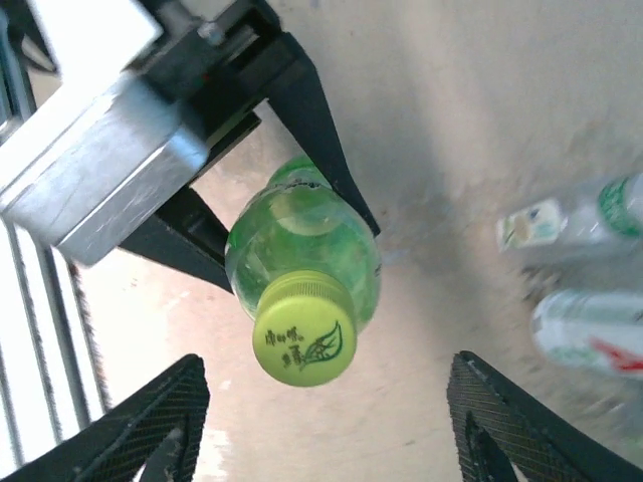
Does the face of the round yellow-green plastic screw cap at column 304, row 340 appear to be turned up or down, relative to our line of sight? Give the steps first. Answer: Normal (right, down, forward): x=0.04, y=0.26, z=-0.97
Result: Down.
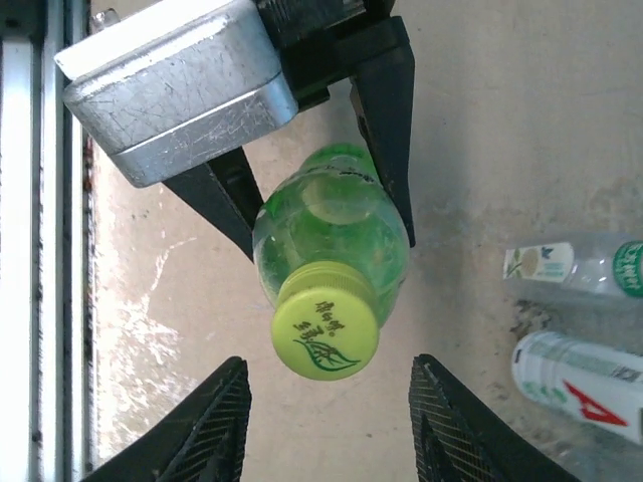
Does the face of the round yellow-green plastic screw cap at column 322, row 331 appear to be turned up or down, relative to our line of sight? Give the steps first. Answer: Normal (right, down, forward): x=-0.05, y=0.33, z=-0.94
Result: Down.
